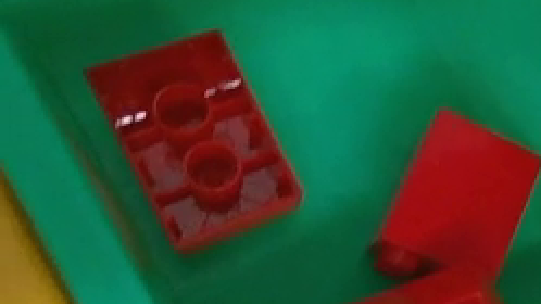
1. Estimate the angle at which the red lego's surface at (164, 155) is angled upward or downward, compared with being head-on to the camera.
up by 7 deg
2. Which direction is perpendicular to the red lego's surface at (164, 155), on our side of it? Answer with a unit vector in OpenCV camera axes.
[-0.02, -0.12, -0.99]
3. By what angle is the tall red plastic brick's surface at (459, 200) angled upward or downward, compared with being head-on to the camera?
up by 12 deg
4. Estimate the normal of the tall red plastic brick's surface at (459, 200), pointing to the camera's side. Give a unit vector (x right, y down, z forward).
[-0.02, -0.25, -0.97]
